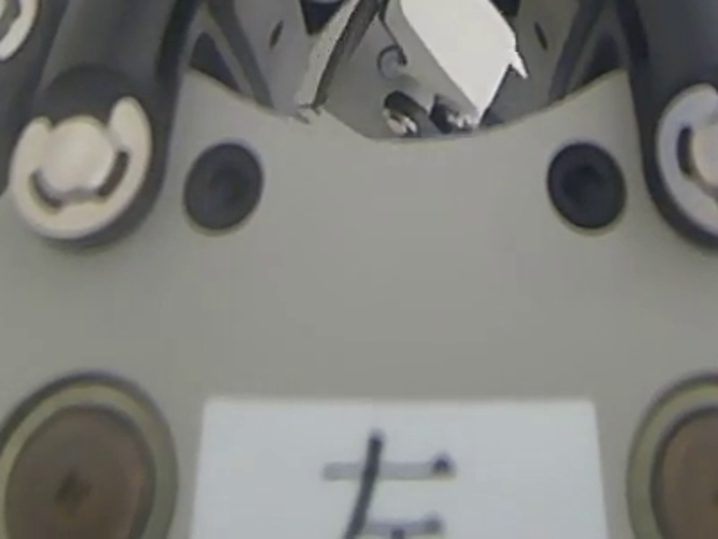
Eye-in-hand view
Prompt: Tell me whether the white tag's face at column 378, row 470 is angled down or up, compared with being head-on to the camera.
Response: up

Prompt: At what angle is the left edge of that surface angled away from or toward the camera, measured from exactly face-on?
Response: away by 2 deg

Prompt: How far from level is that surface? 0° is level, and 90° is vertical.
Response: 81 deg

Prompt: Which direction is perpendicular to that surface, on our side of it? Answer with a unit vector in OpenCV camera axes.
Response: (-0.04, -0.29, -0.96)

